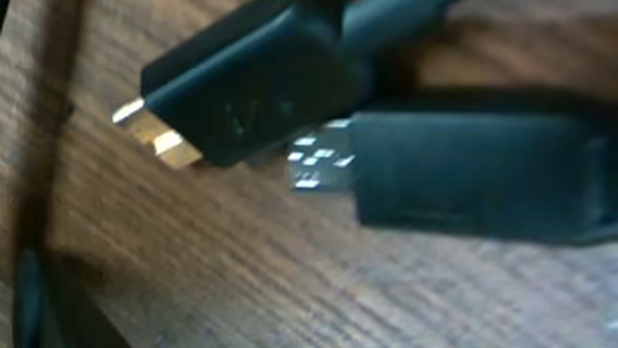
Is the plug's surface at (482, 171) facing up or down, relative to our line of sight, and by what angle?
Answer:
25 deg down
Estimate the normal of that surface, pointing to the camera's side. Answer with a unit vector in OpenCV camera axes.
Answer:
x=0.03, y=0.43, z=-0.90
